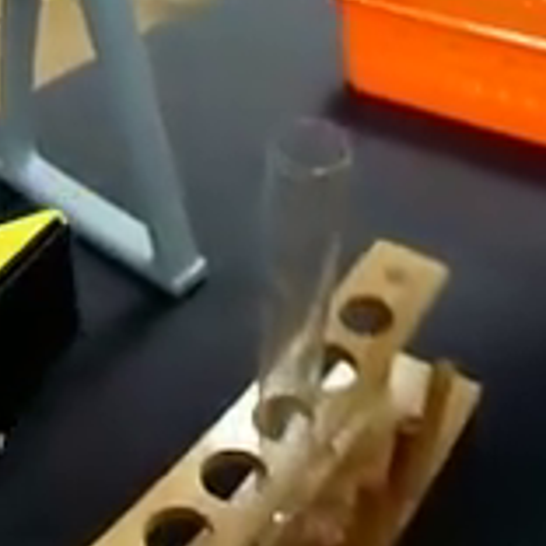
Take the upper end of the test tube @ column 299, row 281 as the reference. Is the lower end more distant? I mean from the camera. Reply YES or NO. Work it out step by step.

Ends: lower column 283, row 440; upper column 315, row 119
Axis, upper to lower (right, down, forward): x=-0.05, y=0.72, z=0.69
Result: YES

